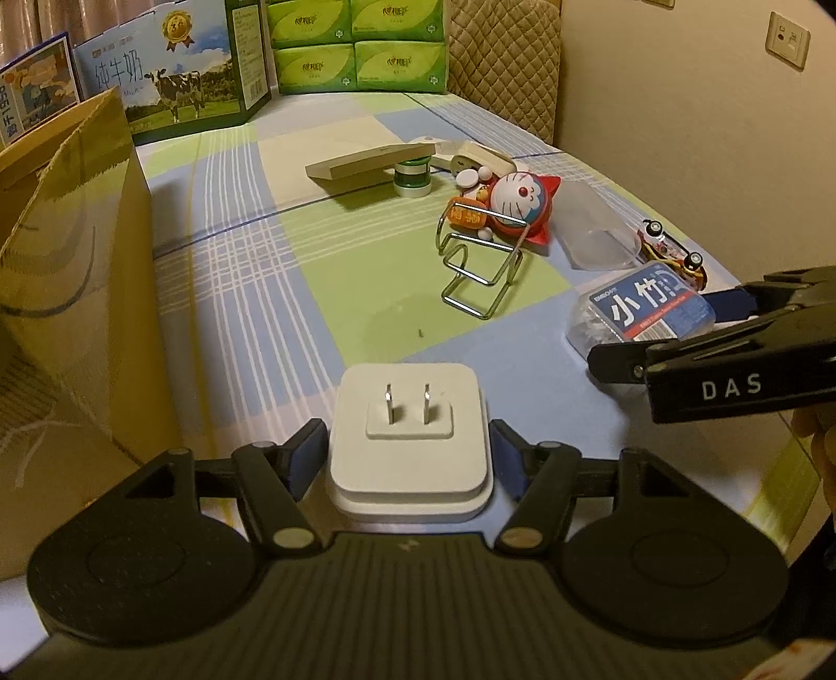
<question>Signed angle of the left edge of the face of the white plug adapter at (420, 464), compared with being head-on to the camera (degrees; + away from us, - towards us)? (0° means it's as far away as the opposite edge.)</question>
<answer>-1</answer>
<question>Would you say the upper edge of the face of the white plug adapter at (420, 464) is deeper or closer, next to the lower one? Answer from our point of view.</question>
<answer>deeper</answer>
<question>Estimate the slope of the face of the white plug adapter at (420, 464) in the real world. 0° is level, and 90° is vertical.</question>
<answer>4 degrees</answer>
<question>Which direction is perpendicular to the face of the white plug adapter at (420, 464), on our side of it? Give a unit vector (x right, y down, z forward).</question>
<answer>x=0.01, y=-0.67, z=-0.74</answer>
